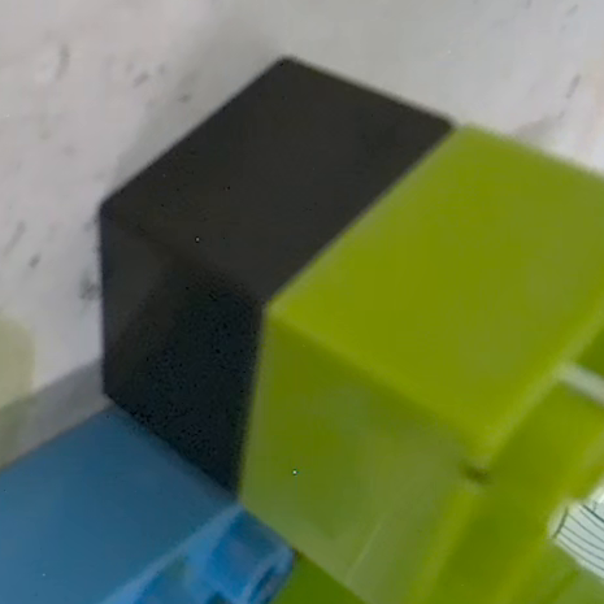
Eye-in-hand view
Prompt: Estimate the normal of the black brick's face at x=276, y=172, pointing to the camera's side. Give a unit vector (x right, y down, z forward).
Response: (0.18, -0.61, -0.77)

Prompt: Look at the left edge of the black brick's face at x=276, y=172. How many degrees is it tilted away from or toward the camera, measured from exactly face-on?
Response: 11° toward

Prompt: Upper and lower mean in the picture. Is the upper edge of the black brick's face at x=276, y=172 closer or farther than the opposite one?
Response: farther

